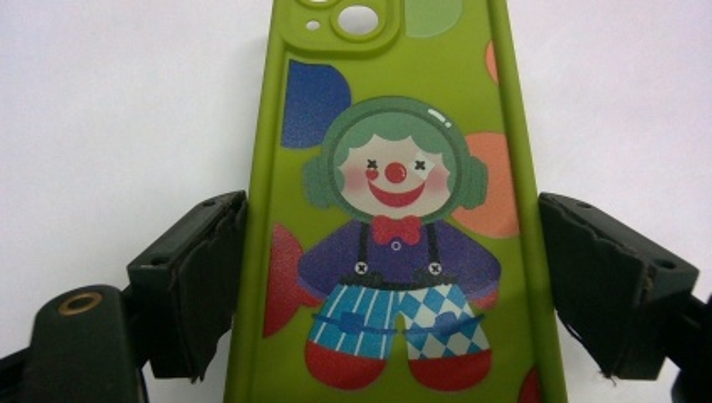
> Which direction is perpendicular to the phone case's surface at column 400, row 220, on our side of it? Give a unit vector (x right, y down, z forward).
[0.01, -0.33, -0.94]
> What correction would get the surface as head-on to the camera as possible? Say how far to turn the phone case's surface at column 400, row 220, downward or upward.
turn it 16° downward
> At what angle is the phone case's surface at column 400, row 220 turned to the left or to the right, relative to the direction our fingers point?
0°
